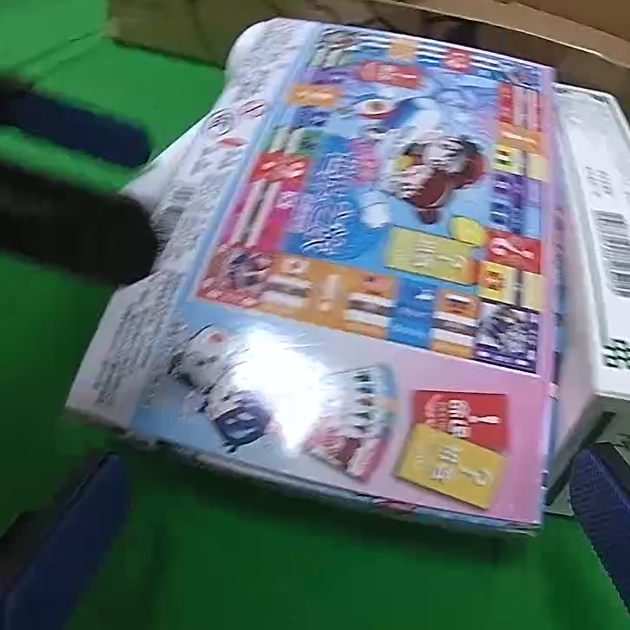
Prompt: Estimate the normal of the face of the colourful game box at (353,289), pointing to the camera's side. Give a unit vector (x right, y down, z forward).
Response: [-0.03, -0.49, -0.87]

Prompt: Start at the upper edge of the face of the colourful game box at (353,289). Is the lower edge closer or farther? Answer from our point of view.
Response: Closer.

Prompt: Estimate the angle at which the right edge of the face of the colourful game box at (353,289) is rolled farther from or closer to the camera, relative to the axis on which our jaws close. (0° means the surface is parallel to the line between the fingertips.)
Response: 1° farther.

